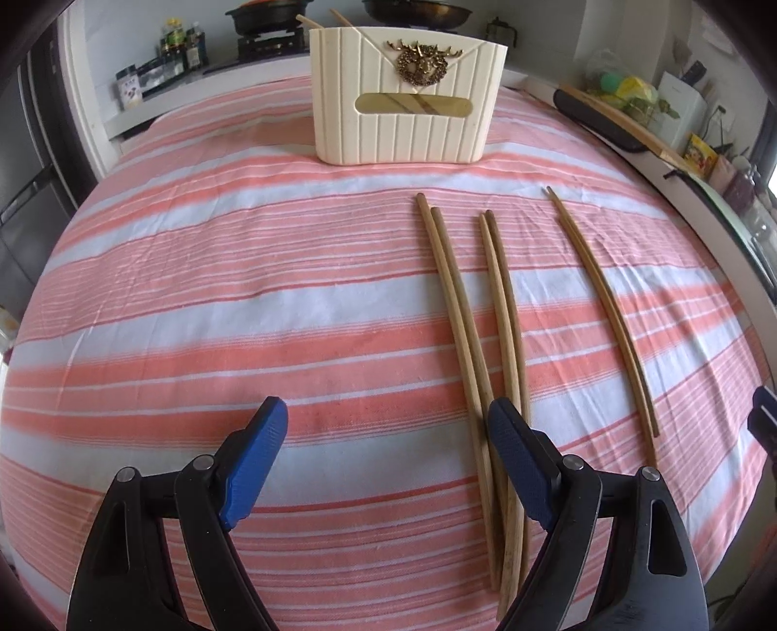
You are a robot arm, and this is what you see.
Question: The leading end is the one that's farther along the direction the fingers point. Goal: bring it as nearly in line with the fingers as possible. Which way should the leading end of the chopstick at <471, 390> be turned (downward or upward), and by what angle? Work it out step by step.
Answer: Ends: upper <423, 192>; lower <496, 589>
Axis, lower to upper (right, down, forward): [-0.08, -0.84, 0.54]
Fingers: [-0.02, -0.25, 0.97]
Result: Turn it downward by 43 degrees.

